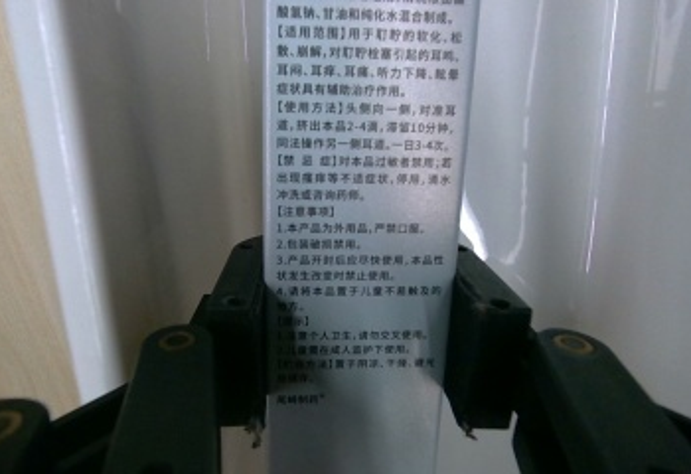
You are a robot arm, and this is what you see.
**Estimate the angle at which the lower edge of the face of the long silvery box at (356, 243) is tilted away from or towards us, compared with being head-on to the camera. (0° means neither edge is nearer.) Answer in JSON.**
{"direction": "away", "degrees": 12}

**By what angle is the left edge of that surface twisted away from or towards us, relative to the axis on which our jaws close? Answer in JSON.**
{"direction": "towards", "degrees": 3}

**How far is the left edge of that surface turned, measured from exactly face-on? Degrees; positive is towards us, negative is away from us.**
10

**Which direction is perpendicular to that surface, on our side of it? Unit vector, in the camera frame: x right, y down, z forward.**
(0.15, 0.19, -0.97)

